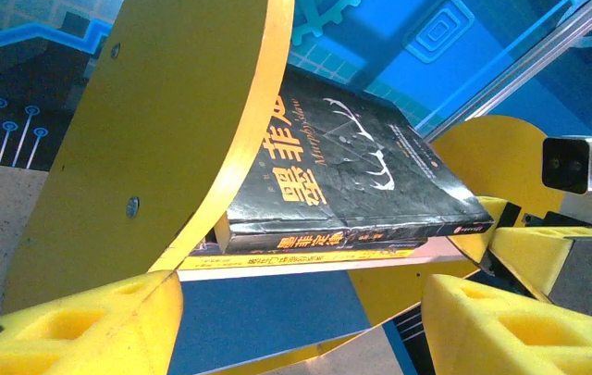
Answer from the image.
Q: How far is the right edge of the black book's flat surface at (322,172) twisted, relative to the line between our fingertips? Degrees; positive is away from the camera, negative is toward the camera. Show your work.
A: Normal (right, down, forward): (0.49, -0.61, -0.62)
Line between the fingertips: (1.00, 0.00, -0.02)
Result: 30
